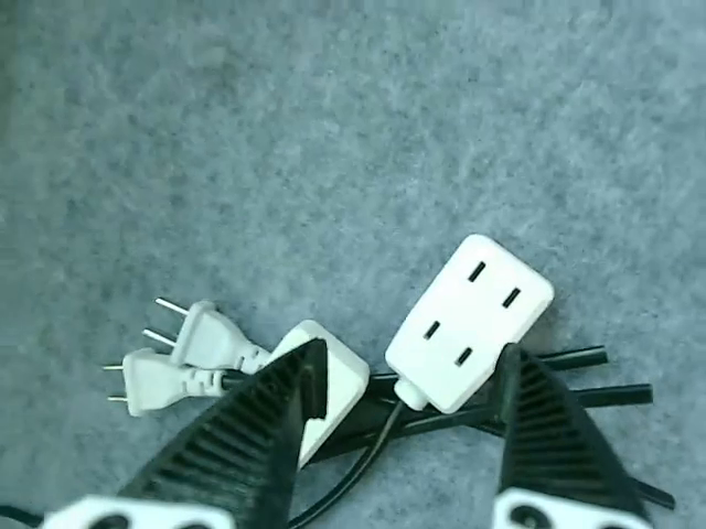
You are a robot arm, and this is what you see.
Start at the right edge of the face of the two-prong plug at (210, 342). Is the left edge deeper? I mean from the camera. Yes.
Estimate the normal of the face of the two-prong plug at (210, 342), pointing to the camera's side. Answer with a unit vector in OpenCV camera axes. [-0.27, 0.01, -0.96]
